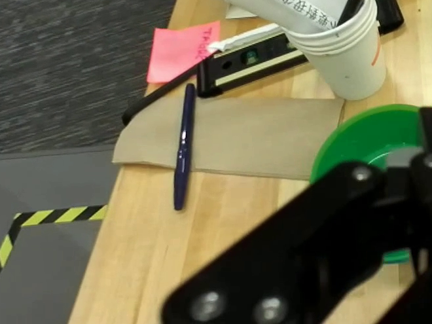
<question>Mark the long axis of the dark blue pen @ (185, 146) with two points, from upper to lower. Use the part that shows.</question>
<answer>(191, 84) and (178, 210)</answer>
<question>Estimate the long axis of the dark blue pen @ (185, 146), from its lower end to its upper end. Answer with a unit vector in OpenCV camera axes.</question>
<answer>[0.03, -0.89, 0.46]</answer>
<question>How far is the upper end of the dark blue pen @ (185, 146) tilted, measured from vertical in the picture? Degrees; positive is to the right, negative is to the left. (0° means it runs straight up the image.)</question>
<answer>6</answer>
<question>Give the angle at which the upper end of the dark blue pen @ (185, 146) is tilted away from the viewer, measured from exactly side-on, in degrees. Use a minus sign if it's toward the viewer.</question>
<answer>30</answer>
